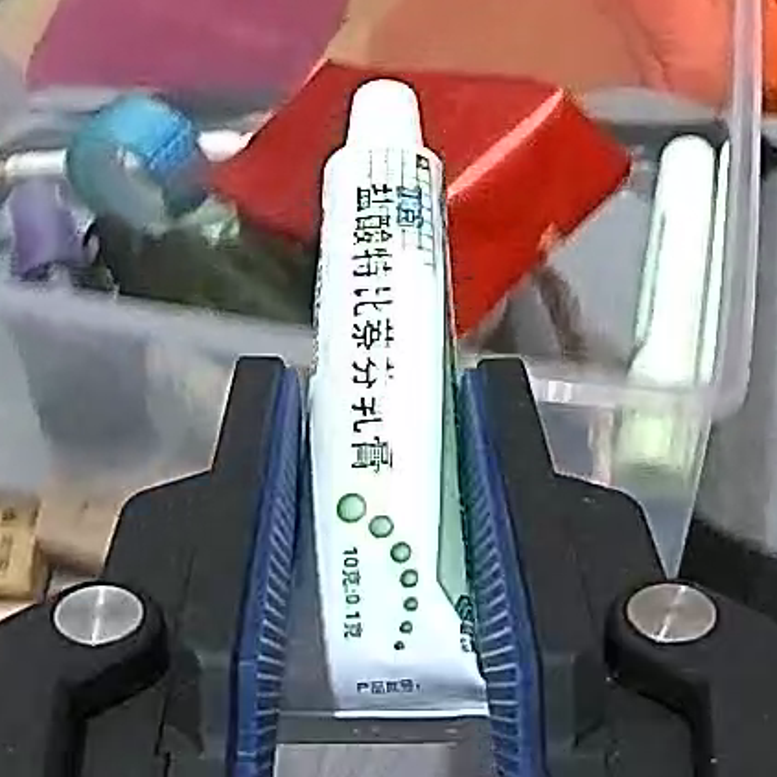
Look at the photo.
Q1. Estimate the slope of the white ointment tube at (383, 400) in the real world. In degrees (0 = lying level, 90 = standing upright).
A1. 13°

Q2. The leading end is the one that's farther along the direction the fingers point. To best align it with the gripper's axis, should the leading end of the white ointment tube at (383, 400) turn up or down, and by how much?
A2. Turn it 33° down

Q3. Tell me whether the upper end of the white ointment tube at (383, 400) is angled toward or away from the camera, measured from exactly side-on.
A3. Away

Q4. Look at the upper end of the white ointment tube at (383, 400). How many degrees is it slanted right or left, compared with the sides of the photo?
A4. 0°

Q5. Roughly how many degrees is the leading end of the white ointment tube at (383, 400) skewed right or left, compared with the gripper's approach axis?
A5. 1° right

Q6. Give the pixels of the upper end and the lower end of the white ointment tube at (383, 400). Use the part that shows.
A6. (382, 81) and (383, 717)

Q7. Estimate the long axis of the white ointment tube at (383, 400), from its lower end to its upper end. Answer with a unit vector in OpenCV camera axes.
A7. (-0.01, -0.88, 0.47)

